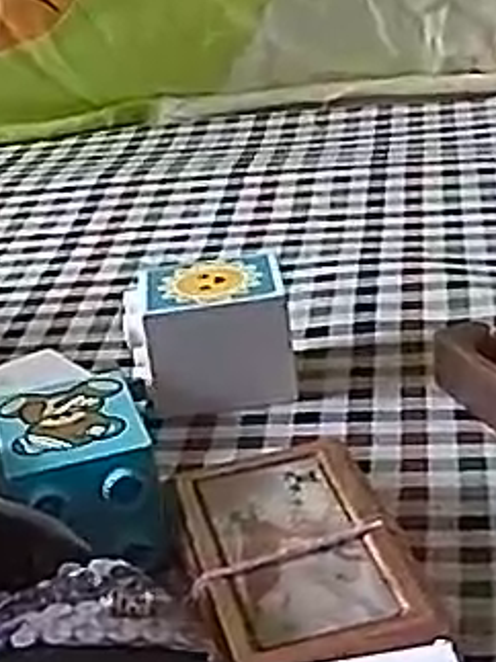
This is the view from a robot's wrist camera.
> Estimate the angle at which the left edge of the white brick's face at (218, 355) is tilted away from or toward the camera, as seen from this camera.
Toward by 3°
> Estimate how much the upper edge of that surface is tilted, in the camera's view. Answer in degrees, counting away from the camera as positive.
-22
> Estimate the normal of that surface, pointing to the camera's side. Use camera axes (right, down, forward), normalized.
(0.08, 0.36, -0.93)
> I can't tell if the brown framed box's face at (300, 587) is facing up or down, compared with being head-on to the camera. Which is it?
Up
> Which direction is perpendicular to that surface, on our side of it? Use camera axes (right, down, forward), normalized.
(-0.12, -0.89, -0.44)
